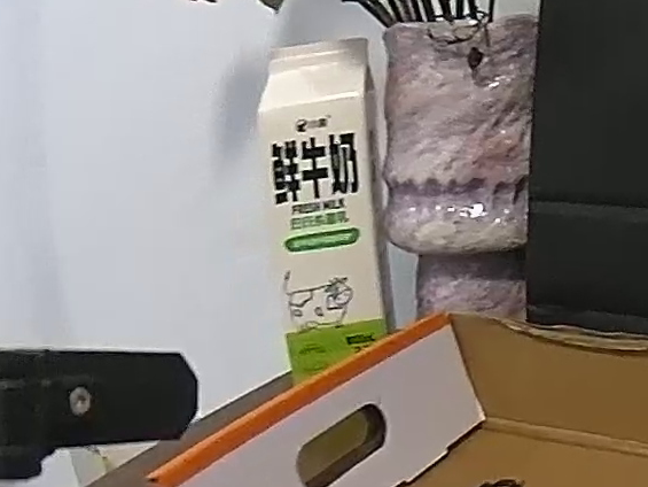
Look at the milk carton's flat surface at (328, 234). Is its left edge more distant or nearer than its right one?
more distant
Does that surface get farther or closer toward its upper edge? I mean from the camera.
closer
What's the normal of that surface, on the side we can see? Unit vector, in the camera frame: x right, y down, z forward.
(-0.17, 0.19, -0.97)
